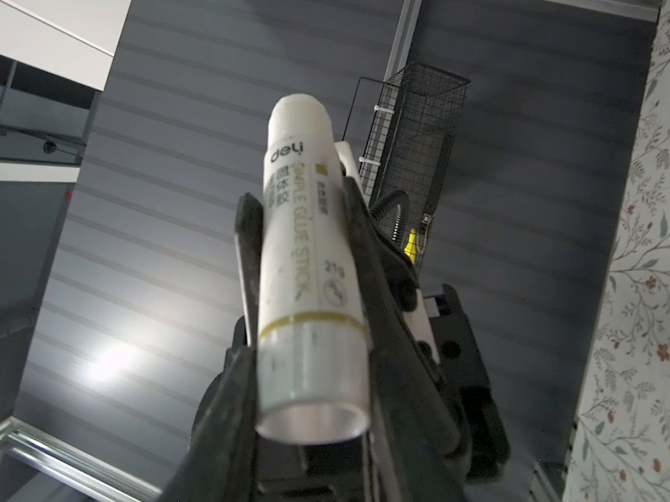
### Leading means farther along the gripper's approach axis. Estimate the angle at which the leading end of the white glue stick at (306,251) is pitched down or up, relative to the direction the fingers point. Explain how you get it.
Ends: upper (297,94); lower (317,444)
Axis, lower to upper (right, down, forward): (-0.10, -0.87, 0.49)
Fingers: (-0.05, -0.66, 0.75)
Result: Up by 19°

